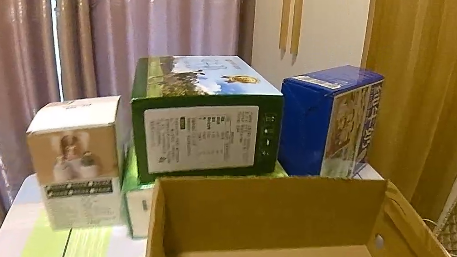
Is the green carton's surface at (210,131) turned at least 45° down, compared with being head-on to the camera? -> no
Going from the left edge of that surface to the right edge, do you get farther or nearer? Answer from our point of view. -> farther
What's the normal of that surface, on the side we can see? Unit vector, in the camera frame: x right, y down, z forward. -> x=0.21, y=0.37, z=-0.91
